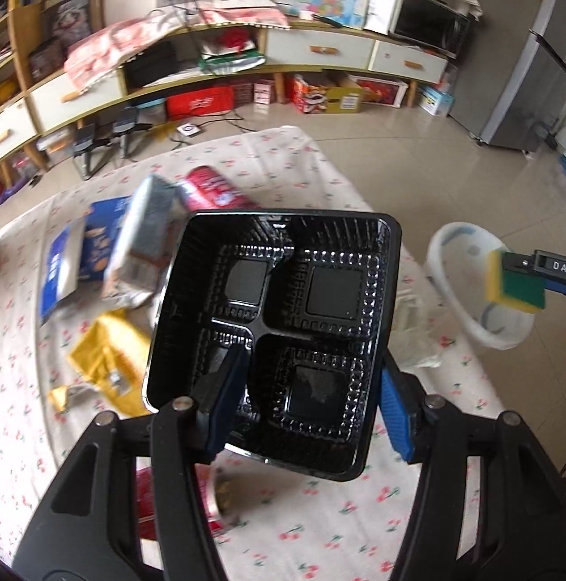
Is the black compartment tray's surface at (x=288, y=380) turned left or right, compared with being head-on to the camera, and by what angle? 19 degrees left
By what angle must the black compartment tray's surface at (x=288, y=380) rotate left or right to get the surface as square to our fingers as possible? Turn it 19 degrees right
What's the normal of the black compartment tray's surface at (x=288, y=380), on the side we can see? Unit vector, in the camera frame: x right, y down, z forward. [-0.34, -0.28, -0.90]
